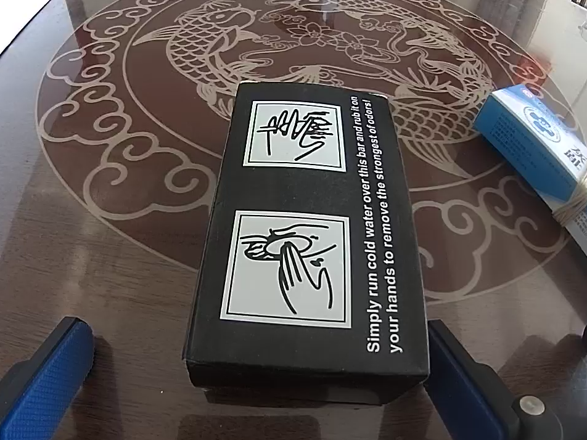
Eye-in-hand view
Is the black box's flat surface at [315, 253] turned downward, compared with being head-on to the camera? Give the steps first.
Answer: Normal (right, down, forward): (0.09, -0.54, -0.84)
Result: no
